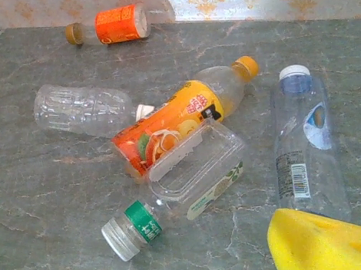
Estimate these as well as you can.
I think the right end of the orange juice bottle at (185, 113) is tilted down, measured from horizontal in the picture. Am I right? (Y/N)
N

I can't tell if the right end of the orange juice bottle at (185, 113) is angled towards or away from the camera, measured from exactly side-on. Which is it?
away

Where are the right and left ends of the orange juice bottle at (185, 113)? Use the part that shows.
(256, 62) and (120, 159)

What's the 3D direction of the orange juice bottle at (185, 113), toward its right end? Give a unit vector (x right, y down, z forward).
[0.75, -0.56, 0.35]

